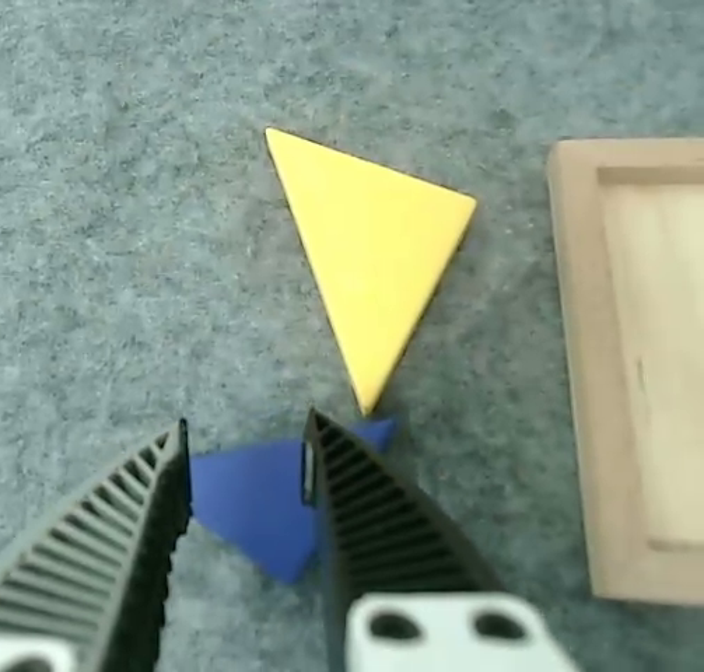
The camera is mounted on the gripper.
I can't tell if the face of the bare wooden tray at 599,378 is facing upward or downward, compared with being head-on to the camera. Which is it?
upward
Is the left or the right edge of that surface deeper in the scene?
the right edge
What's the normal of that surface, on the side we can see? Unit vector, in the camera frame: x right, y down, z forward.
(0.15, -0.28, -0.95)
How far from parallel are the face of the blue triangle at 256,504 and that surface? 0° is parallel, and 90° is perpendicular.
8 deg
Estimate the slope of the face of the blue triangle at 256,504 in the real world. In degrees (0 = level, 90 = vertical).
1 deg
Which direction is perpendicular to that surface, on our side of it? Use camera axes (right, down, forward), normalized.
(0.02, -0.32, -0.95)
